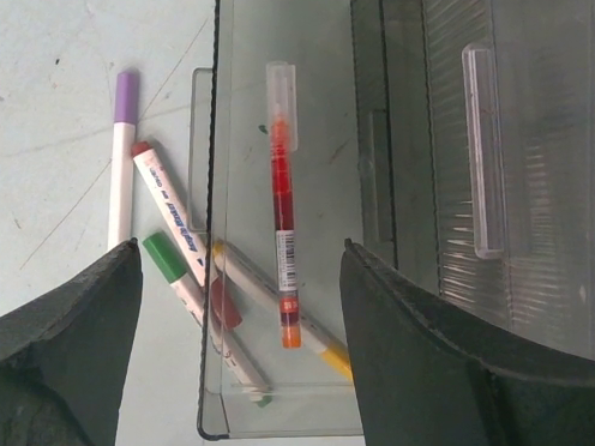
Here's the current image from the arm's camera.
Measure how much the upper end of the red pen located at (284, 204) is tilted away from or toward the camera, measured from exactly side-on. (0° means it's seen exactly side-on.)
away from the camera by 2 degrees
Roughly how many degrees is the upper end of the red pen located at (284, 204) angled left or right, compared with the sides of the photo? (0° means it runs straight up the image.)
left by 2 degrees
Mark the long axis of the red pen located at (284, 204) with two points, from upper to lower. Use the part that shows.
(279, 62) and (288, 348)
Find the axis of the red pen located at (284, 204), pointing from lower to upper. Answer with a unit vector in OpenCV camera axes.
x=-0.03, y=-1.00, z=-0.01
